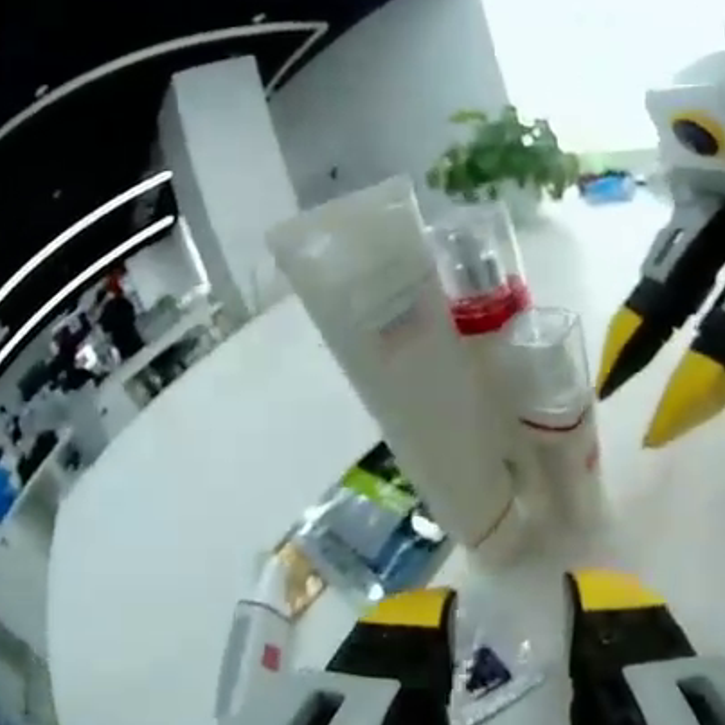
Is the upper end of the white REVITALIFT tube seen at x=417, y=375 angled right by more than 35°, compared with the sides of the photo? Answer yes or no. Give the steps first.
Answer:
Ends: upper x=338, y=194; lower x=508, y=553
Result: No
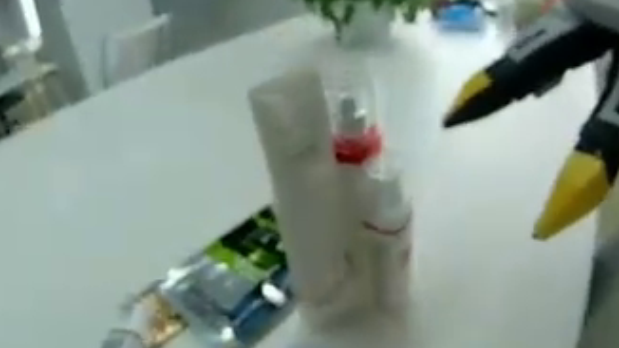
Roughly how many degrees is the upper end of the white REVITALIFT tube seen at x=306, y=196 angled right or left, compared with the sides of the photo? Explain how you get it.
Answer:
Ends: upper x=283, y=73; lower x=327, y=319
Result: 10° left
